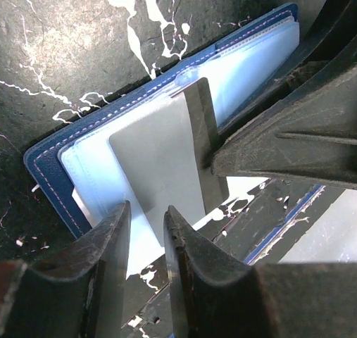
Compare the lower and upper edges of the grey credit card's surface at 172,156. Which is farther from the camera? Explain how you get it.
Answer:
Normal (right, down, forward): [0.57, 0.41, -0.72]
Result: the lower edge
